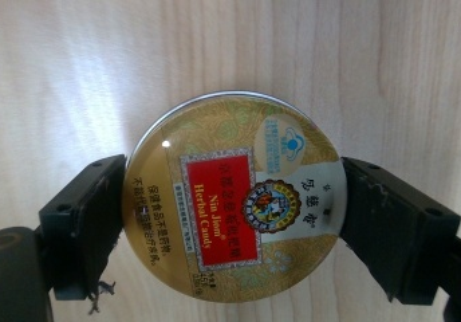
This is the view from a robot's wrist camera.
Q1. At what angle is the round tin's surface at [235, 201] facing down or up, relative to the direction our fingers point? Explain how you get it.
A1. Normal (right, down, forward): (0.12, 0.26, -0.96)
Fingers: (-0.10, -0.31, 0.95)
Result: 3 degrees up

